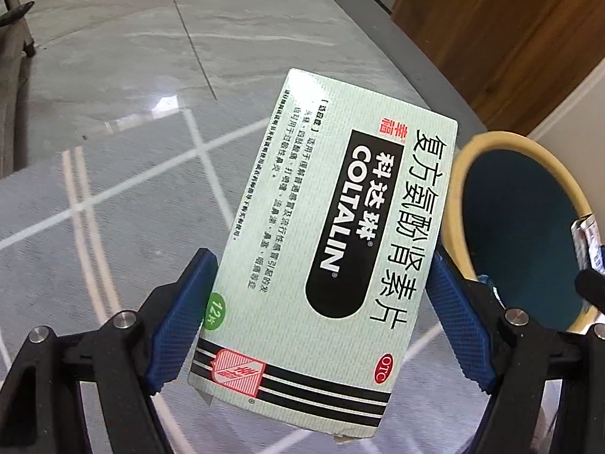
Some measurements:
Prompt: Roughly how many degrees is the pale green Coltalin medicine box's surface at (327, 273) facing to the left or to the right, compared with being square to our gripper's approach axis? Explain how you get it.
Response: Normal (right, down, forward): (-0.03, -0.10, -0.99)
Fingers: (0.04, -0.42, 0.91)
Result: 1 degree right

